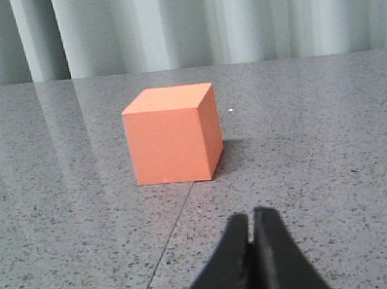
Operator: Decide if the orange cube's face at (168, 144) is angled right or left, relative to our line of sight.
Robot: left
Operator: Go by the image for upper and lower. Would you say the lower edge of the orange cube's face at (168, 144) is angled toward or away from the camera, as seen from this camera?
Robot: away from the camera
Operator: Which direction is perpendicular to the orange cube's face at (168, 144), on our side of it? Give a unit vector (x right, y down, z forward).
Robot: (-0.20, 0.41, -0.89)
